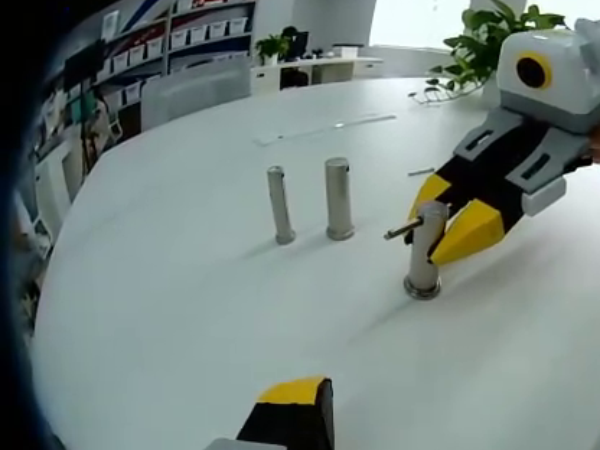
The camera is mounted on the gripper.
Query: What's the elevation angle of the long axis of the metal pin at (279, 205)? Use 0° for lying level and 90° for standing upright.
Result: 90°.
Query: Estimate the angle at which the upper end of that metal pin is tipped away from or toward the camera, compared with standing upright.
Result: 0°.
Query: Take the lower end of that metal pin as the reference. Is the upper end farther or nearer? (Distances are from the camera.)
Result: Nearer.
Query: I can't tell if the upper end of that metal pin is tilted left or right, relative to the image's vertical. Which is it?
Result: Left.
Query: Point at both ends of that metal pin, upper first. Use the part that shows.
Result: (274, 166) and (286, 244)
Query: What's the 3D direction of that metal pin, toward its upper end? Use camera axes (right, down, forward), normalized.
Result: x=-0.14, y=-0.84, z=-0.53
